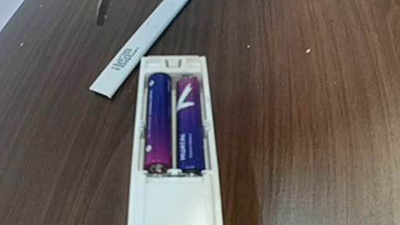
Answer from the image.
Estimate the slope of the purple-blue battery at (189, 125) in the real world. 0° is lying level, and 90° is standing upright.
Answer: 1°.
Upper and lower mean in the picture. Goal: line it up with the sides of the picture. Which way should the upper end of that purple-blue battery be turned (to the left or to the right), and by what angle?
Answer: Turn it right by 2°.
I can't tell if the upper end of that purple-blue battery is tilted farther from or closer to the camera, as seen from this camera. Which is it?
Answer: Farther.
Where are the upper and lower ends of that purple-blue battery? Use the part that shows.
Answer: (187, 77) and (191, 173)
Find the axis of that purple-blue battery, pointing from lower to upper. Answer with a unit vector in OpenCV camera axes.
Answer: [-0.06, -0.79, 0.62]
